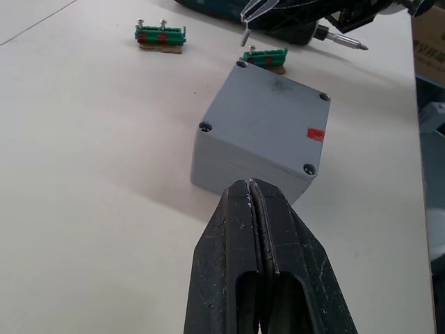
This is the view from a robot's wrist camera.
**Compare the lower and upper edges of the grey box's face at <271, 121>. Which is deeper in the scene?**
The upper edge

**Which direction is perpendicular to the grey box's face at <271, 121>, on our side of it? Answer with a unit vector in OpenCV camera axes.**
x=0.20, y=-0.55, z=-0.81

